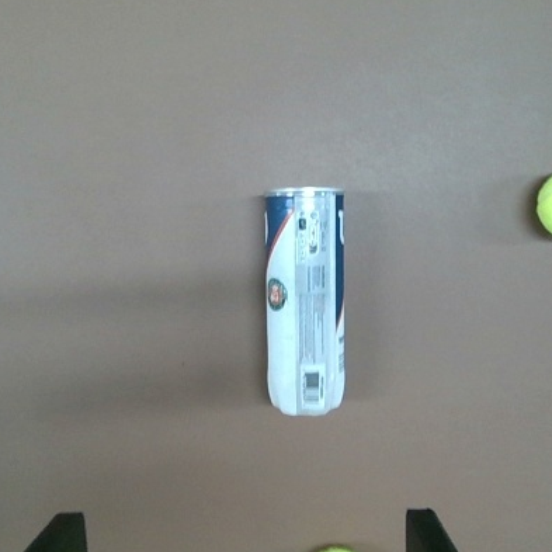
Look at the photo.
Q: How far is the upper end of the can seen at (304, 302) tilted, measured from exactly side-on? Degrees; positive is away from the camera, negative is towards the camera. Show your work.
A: Ends: upper (304, 187); lower (304, 415)
Axis, lower to upper (right, down, forward): [-0.01, -1.00, -0.09]
Result: -8
